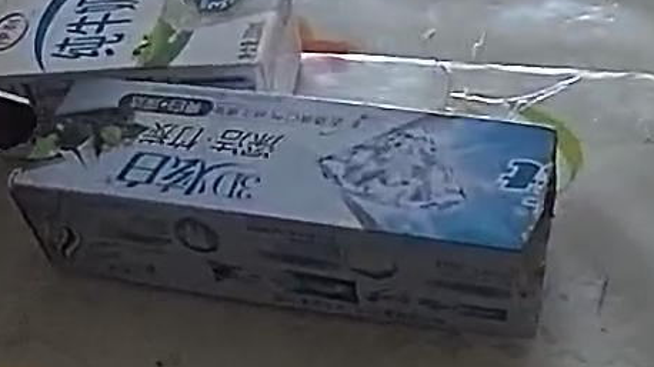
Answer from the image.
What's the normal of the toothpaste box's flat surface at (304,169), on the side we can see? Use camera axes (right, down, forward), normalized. (-0.11, -0.70, -0.71)
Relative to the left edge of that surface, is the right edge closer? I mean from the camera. yes
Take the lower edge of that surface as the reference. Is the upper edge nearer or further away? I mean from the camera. further away
